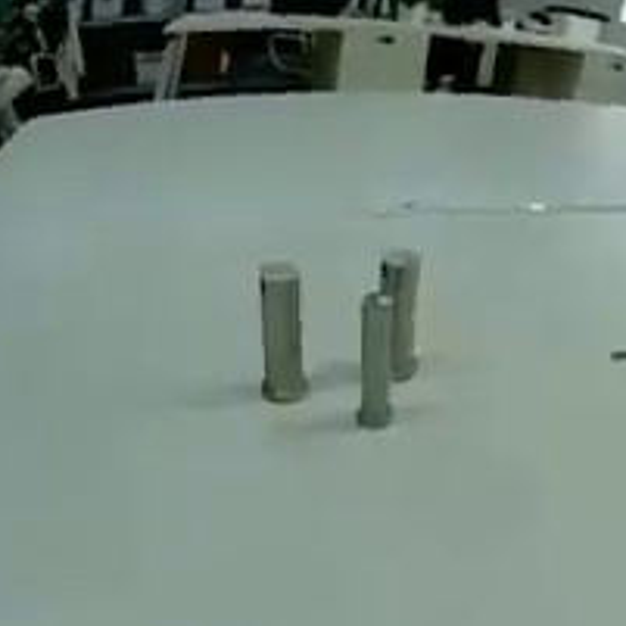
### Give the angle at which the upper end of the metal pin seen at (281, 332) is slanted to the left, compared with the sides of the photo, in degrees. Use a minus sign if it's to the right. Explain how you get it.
Ends: upper (278, 262); lower (286, 403)
Result: 3

